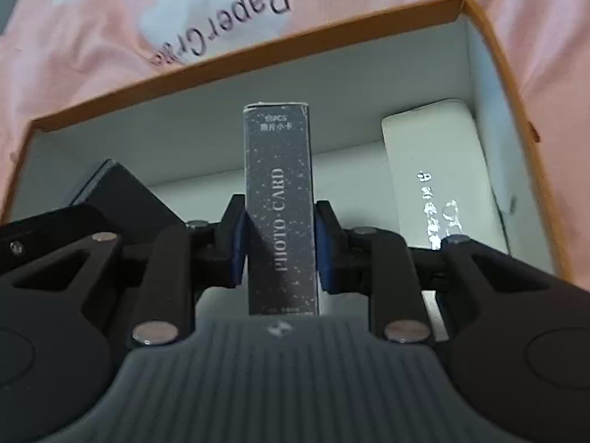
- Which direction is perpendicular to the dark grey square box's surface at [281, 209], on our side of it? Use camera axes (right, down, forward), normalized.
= (0.02, -0.17, -0.98)
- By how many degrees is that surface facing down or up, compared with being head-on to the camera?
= 12 degrees up
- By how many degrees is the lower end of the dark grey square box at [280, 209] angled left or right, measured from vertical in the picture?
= 3 degrees right
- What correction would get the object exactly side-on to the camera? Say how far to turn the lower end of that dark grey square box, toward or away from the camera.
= Turn it 13 degrees away from the camera
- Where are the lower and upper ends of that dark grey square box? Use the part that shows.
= [286, 316] and [276, 102]
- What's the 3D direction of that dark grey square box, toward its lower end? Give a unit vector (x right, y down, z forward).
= (0.05, 0.98, -0.18)
